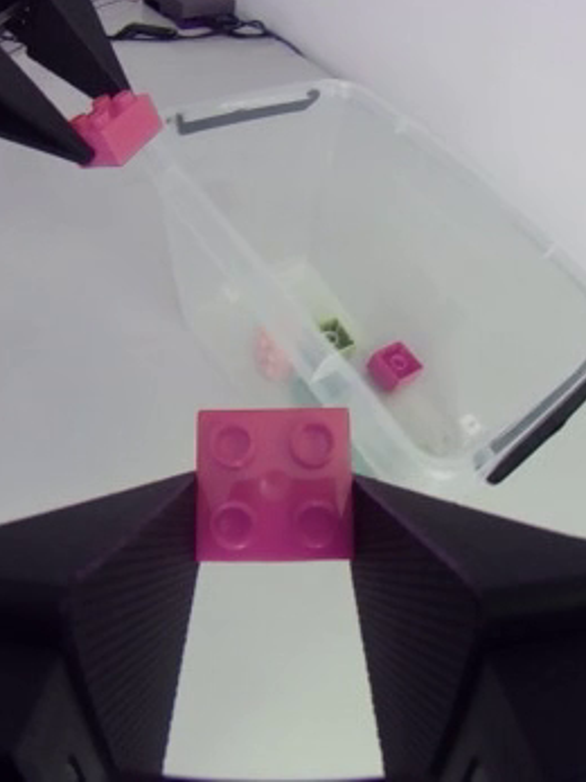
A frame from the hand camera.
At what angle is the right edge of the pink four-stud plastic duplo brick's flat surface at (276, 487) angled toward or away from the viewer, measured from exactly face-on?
1° toward the viewer.
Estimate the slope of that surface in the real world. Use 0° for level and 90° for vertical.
19°.
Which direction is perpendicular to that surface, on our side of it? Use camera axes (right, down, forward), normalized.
x=0.01, y=-0.24, z=-0.97
